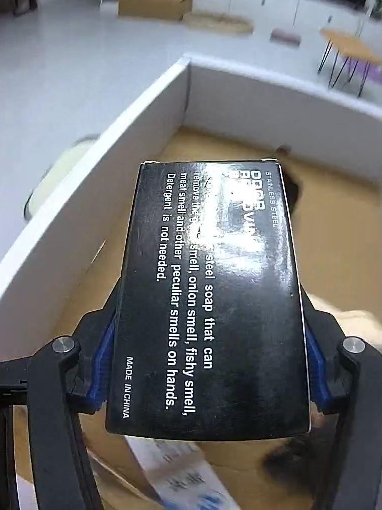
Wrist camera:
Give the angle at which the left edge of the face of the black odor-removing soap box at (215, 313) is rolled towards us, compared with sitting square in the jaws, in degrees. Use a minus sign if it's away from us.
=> -2
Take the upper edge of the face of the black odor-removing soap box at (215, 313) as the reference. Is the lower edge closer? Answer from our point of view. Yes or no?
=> Yes.
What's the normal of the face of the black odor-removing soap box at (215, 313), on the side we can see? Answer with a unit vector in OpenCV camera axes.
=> (-0.06, -0.50, -0.86)
